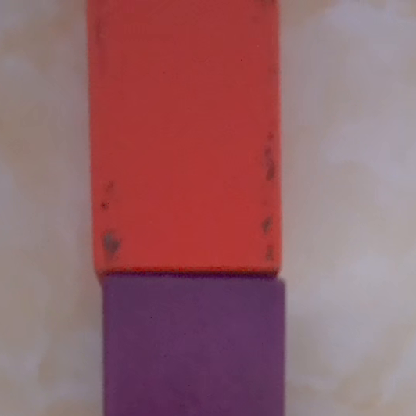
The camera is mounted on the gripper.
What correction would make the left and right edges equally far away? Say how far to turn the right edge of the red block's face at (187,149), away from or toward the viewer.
turn it toward the viewer by 1°
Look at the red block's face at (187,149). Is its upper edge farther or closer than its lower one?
farther
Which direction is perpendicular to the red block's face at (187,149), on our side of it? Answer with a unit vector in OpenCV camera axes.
[0.04, -0.37, -0.93]
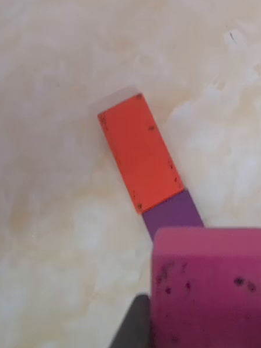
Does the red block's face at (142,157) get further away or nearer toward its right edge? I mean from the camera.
nearer
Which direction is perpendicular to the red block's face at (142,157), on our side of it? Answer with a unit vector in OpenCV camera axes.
[-0.19, -0.09, -0.98]
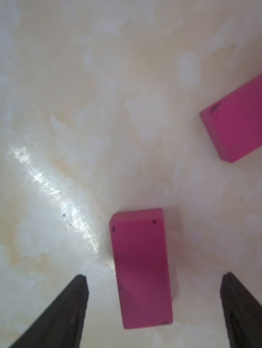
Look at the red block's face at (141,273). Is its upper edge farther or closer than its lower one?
closer
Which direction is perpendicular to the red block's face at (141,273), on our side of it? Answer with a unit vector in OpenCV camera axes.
[-0.09, 0.15, -0.98]
